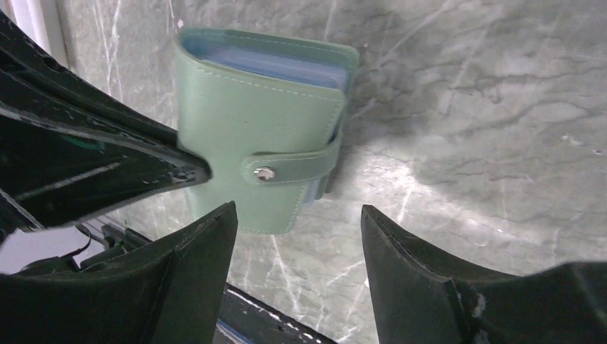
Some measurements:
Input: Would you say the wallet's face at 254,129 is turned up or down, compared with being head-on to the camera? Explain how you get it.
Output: Normal (right, down, forward): x=-0.13, y=0.68, z=-0.72
Result: down
